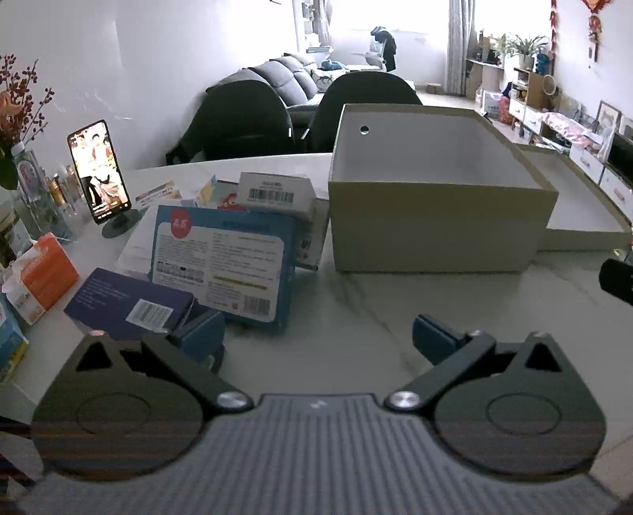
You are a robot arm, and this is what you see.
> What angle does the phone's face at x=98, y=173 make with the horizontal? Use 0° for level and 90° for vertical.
78°
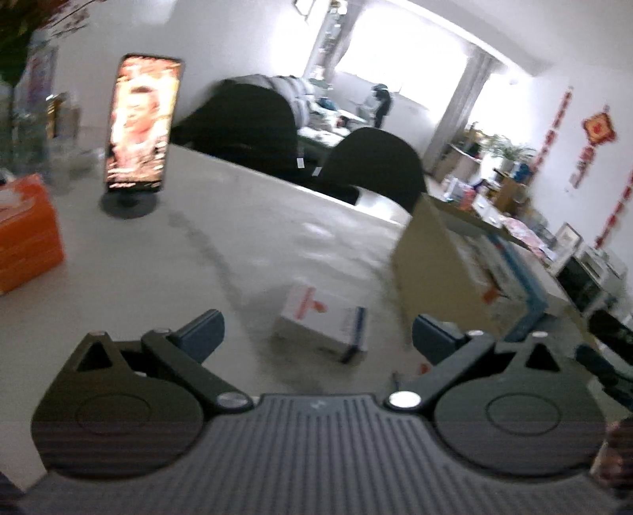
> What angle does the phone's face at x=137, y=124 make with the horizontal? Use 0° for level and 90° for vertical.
79°
